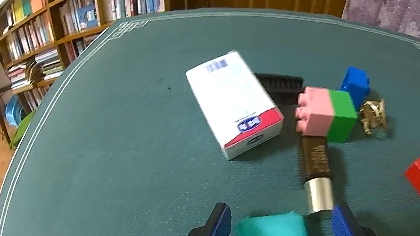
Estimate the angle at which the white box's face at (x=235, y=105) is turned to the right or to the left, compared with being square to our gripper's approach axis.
Right by 7 degrees

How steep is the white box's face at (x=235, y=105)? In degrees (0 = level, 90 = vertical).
20 degrees

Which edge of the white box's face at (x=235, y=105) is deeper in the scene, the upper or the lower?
Upper

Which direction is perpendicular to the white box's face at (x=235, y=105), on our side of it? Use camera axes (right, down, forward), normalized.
x=-0.17, y=-0.45, z=-0.88

